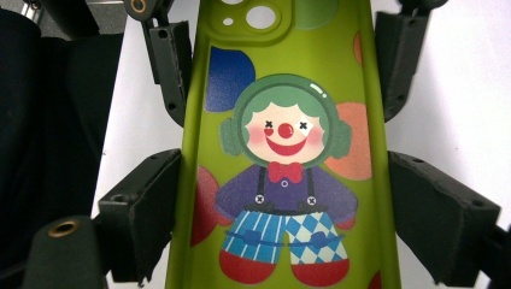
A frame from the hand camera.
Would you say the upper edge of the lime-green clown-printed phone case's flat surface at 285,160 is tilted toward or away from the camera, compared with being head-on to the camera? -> away
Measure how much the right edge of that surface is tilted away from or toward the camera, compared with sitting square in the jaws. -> 3° toward
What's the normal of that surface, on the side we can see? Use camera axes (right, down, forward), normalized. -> x=-0.04, y=-0.21, z=-0.98
